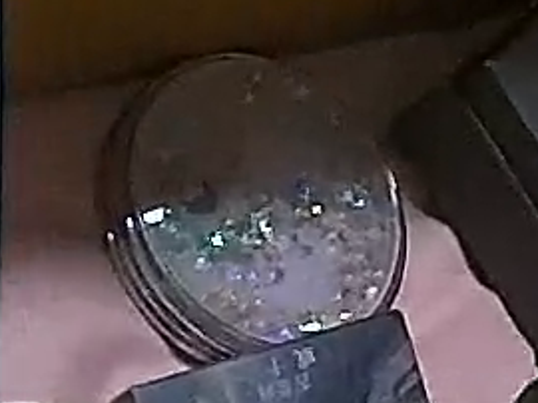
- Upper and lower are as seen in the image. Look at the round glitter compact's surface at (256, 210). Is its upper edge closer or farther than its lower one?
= Farther.
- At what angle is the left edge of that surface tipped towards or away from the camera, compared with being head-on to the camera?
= Towards the camera by 31°.
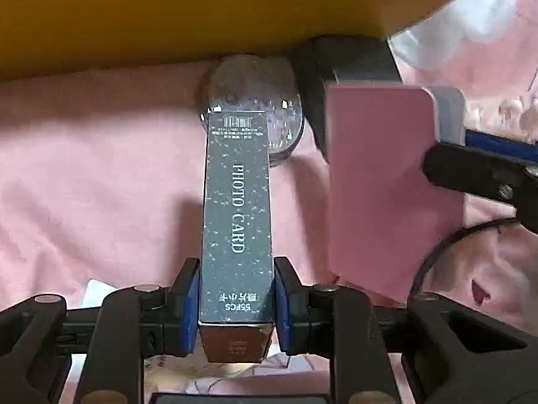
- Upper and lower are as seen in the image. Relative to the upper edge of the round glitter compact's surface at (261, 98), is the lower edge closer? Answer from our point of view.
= Yes.
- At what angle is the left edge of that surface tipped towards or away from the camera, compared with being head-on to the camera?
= Towards the camera by 33°.
